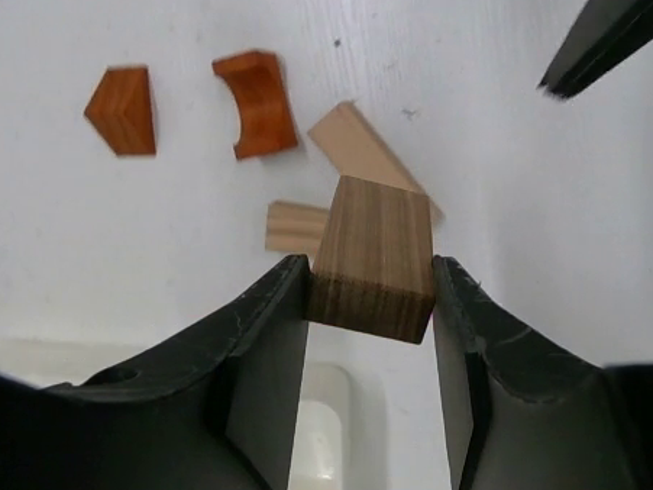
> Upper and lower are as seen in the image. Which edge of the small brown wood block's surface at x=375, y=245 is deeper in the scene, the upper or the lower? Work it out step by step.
Normal (right, down, forward): x=0.14, y=-0.84, z=-0.52
Result: The upper edge
